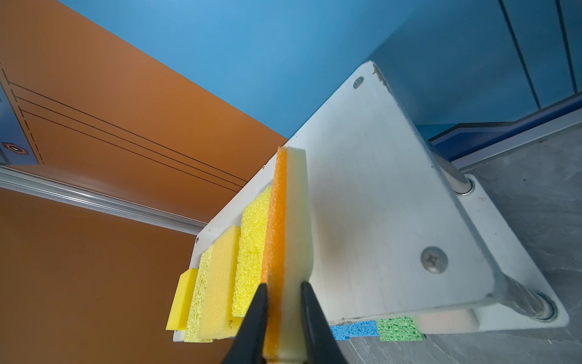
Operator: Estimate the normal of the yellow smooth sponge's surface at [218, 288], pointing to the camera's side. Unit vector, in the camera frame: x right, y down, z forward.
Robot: x=-0.77, y=-0.35, z=-0.53
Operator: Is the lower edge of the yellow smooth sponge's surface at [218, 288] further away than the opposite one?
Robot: nope
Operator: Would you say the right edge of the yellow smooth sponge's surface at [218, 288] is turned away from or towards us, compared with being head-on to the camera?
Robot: towards us
